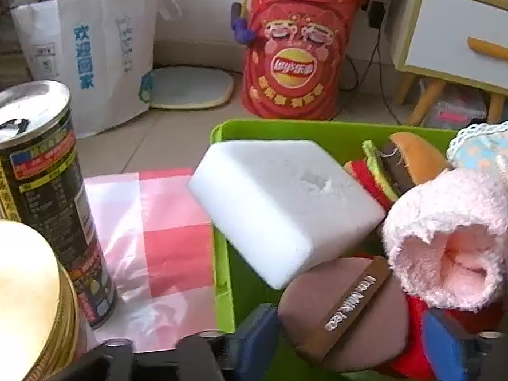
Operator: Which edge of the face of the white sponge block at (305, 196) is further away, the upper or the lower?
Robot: the upper edge
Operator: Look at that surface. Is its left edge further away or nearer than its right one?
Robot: nearer
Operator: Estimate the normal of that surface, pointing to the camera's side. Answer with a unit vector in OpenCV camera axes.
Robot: x=0.42, y=-0.74, z=-0.53
